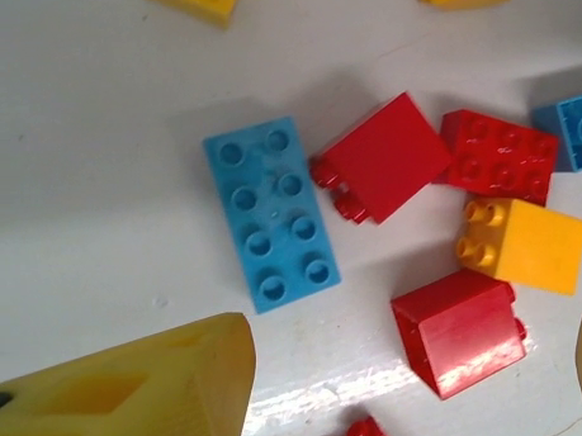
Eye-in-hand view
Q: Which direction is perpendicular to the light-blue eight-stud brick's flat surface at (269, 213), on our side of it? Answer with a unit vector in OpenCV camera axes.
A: (0.15, 0.10, -0.98)
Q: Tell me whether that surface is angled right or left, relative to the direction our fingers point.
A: right
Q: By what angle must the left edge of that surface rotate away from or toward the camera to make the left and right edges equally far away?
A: turn it 7 deg away from the camera
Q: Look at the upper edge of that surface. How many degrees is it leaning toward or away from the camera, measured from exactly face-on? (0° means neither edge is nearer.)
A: 6 deg toward
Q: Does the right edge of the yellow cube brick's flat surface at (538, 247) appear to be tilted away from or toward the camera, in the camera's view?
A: away
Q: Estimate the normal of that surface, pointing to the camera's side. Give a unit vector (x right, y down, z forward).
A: (0.13, 0.07, -0.99)
